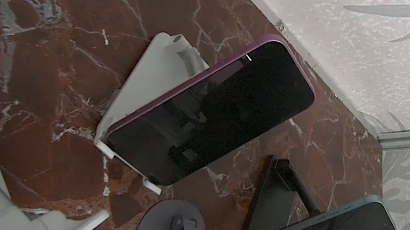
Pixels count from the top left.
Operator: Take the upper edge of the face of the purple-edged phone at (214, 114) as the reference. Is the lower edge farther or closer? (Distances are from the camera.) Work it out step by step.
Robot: Normal (right, down, forward): (0.03, 0.68, -0.74)
Result: farther
